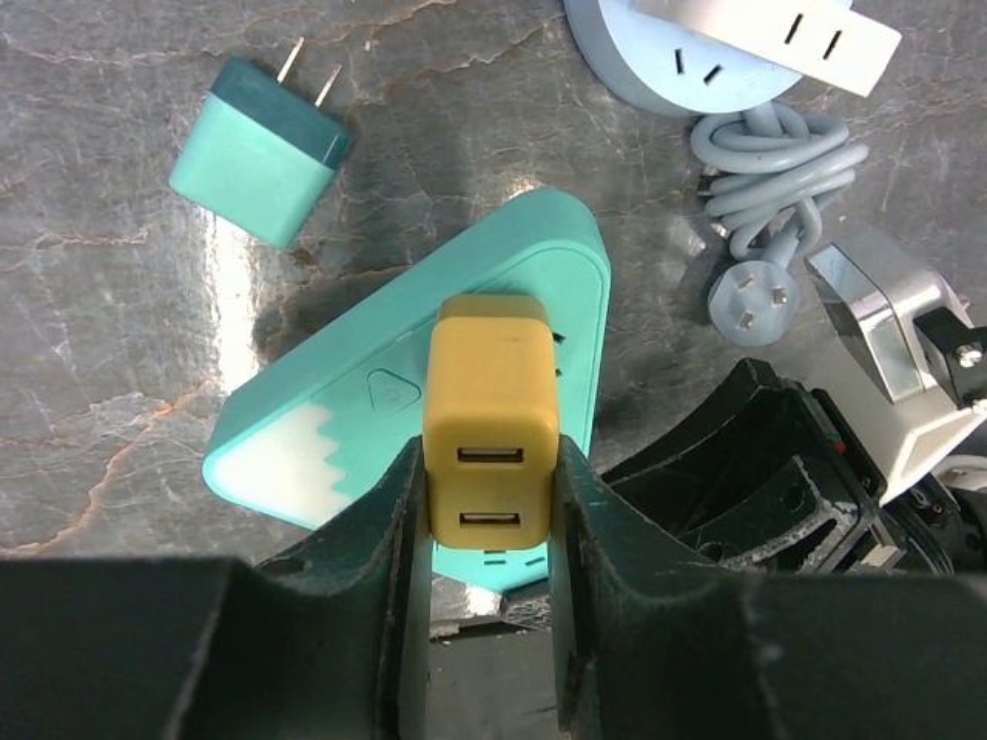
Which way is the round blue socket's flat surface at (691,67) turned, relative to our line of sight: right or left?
right
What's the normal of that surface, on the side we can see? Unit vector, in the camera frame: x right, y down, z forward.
x=0.20, y=0.42, z=-0.89
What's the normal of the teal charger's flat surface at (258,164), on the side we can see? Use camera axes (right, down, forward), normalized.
x=0.24, y=0.43, z=-0.87
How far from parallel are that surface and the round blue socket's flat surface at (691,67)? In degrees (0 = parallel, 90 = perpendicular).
3°
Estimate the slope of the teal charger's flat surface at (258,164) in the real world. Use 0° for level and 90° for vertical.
4°
